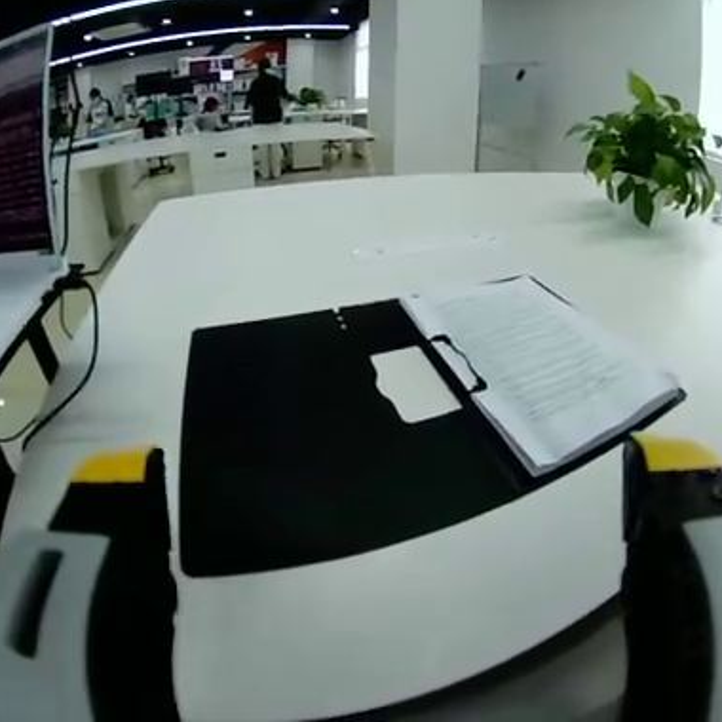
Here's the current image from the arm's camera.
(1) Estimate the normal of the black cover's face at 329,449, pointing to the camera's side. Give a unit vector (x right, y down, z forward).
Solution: x=-0.03, y=-0.78, z=-0.62
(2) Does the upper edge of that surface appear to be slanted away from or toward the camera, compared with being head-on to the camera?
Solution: away from the camera
